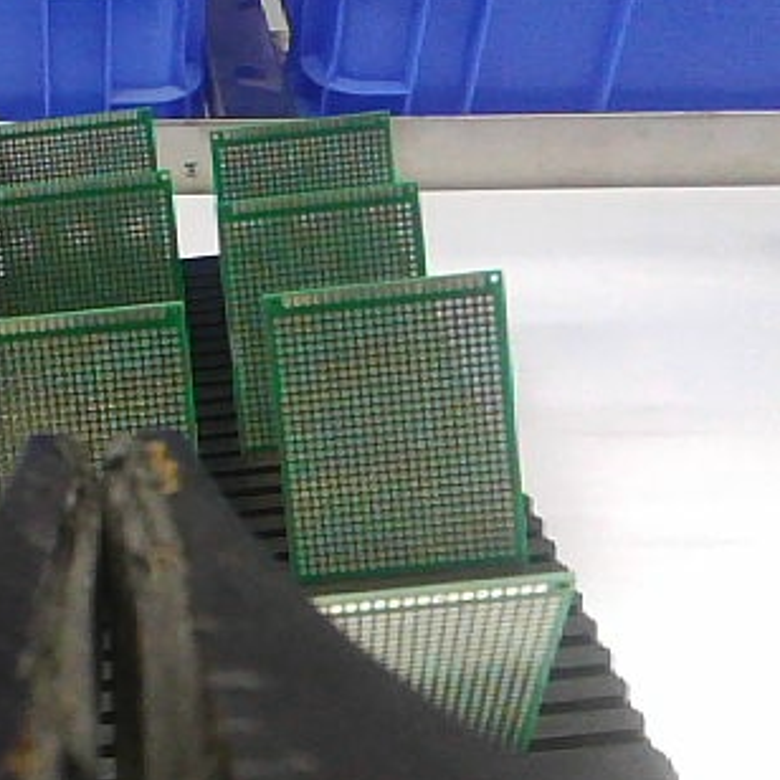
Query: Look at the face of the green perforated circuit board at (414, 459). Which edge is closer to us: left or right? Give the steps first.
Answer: Normal (right, down, forward): (0.20, 0.27, -0.94)
Result: left
